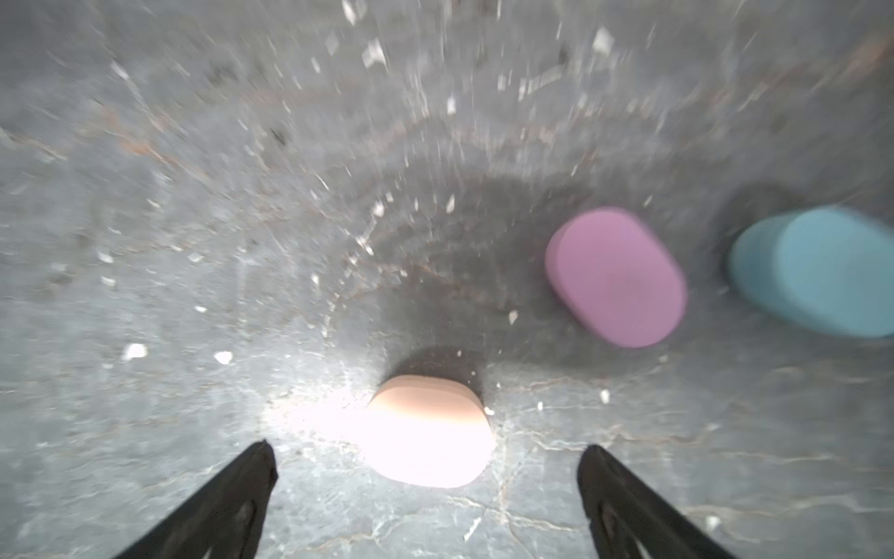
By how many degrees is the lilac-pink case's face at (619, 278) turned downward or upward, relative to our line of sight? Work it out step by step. Normal (right, down, forward): (-0.03, 0.03, -1.00)
Result: Down by 2°
